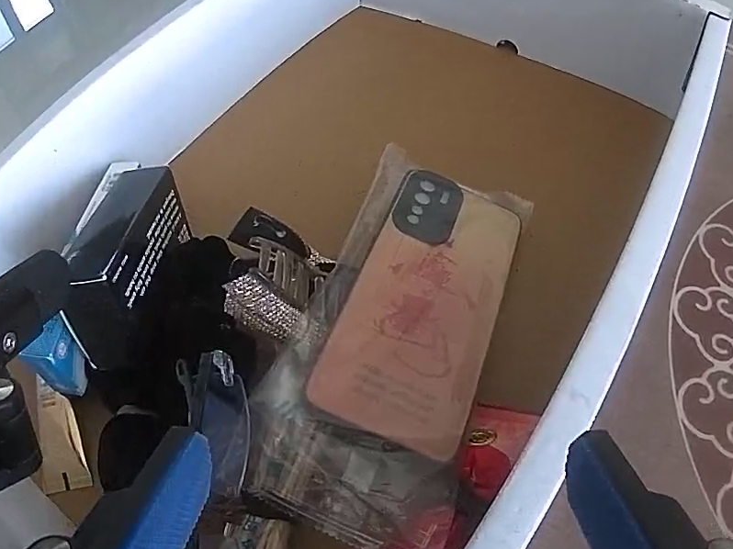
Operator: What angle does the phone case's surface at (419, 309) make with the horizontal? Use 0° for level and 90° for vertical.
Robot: 12 deg.
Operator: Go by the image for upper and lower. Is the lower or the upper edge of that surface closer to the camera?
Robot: The lower edge.
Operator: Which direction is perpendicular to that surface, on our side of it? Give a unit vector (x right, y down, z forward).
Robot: x=0.14, y=-0.52, z=-0.84
